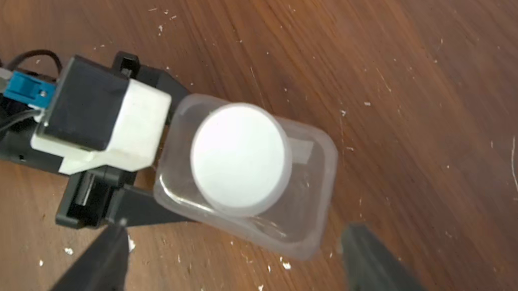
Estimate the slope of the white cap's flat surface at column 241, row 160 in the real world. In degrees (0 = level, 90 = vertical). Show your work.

Normal (right, down, forward): (0.01, -0.06, -1.00)
Up: (0.04, -0.21, -0.98)
Result: 9°

